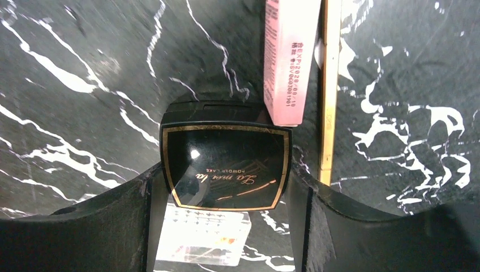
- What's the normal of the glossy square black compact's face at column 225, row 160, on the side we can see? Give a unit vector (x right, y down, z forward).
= [0.03, 0.53, -0.85]
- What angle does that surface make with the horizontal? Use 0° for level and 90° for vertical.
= 5 degrees
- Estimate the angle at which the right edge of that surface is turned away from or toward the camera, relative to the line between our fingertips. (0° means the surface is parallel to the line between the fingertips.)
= Away by 1 degree
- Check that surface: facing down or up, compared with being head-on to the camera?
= Down
